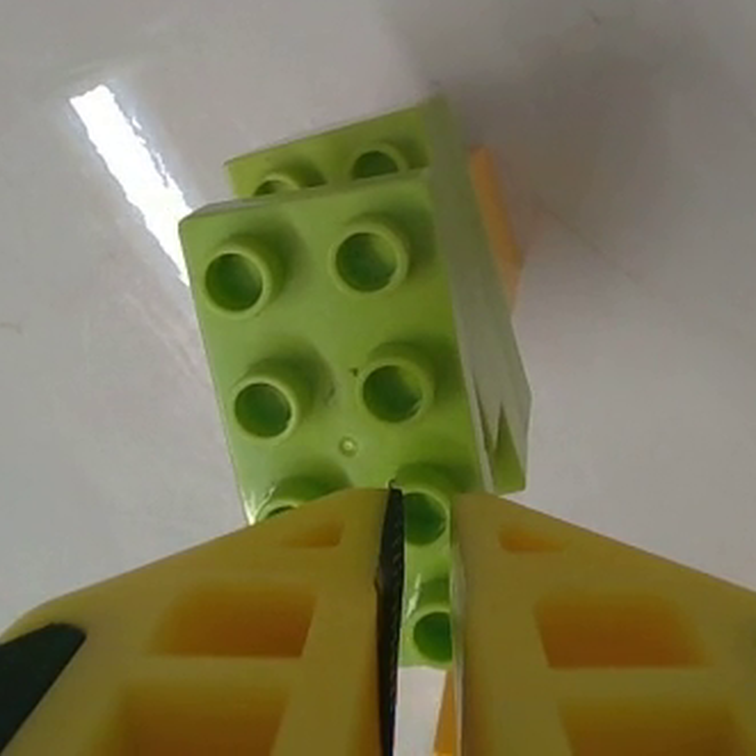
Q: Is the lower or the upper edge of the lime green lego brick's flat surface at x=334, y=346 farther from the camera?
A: lower
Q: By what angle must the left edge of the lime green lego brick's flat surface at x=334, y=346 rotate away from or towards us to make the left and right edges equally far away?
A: turn it 13° towards us
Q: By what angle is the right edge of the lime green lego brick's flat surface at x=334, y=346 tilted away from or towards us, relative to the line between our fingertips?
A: 8° towards
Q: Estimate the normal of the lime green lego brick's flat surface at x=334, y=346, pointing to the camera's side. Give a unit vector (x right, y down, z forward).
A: x=-0.18, y=0.26, z=-0.95
